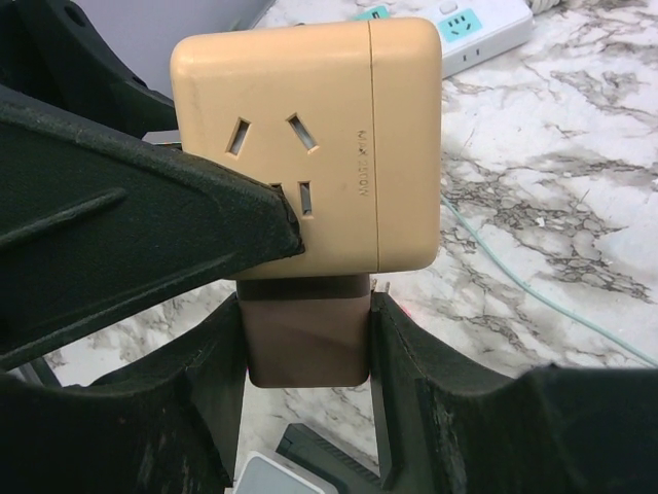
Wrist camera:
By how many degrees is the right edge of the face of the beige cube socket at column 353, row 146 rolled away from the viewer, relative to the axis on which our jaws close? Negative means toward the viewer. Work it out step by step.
Normal (right, down, forward): (-0.02, 0.28, -0.96)
Line between the fingertips: (1.00, -0.02, -0.02)
Result: 0

